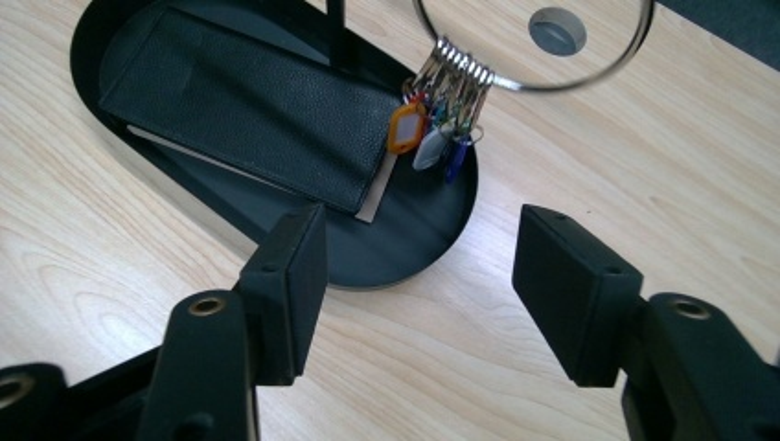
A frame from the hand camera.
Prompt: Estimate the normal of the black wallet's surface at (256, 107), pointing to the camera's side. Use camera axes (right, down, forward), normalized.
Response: (0.05, -0.22, -0.98)

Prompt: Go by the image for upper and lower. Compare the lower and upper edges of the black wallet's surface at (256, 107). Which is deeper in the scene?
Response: upper

